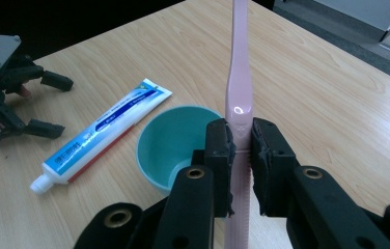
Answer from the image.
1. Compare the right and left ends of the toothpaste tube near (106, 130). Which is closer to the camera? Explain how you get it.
Ends: left (35, 191); right (162, 82)
Axis, right to left (right, down, forward): (-0.57, 0.66, -0.49)
Result: the left end
